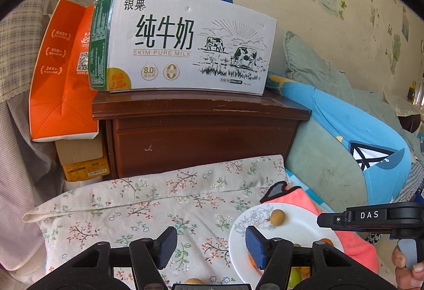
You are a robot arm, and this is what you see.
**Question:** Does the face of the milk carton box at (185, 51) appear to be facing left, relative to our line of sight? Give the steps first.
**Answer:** Normal (right, down, forward): x=0.42, y=0.40, z=-0.81
Result: No.

